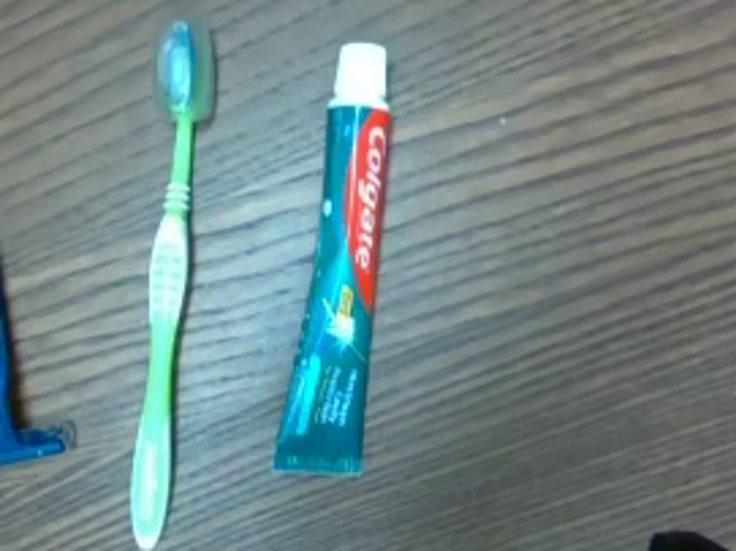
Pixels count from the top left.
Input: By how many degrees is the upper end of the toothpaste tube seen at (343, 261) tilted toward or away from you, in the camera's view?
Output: Away by 2 deg.
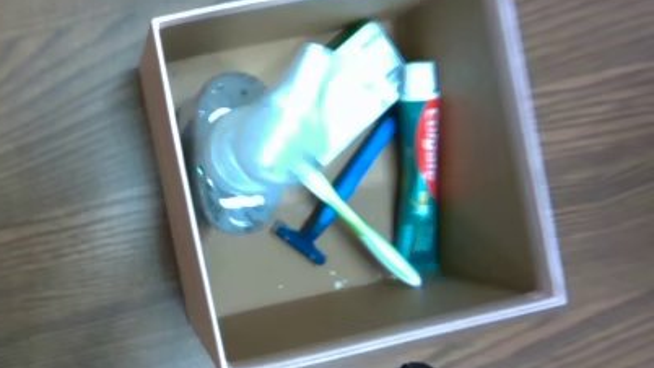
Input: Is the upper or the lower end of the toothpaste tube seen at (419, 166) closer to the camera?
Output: Upper.
